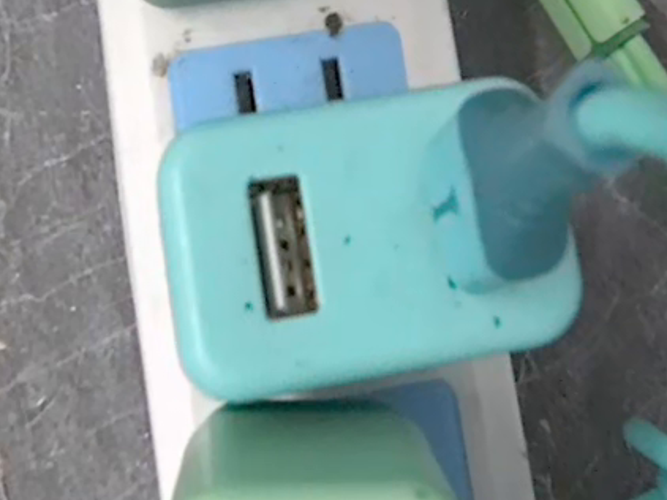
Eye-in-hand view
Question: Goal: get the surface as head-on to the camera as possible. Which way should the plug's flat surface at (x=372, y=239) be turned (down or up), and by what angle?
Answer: Turn it down by 4°

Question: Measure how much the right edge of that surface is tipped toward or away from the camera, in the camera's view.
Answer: Away from the camera by 3°

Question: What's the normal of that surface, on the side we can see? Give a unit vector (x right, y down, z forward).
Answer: [0.01, -0.06, -1.00]

